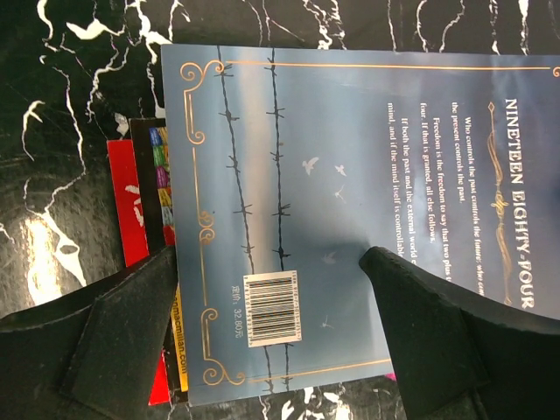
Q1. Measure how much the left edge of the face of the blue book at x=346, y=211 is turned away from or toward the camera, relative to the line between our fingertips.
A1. toward by 11°

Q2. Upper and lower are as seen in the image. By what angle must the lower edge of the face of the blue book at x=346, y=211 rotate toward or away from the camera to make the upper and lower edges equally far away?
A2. 0°

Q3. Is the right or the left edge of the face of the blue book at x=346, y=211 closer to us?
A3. left

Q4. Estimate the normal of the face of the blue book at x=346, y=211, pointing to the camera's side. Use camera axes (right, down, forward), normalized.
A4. (0.19, 0.00, -0.98)

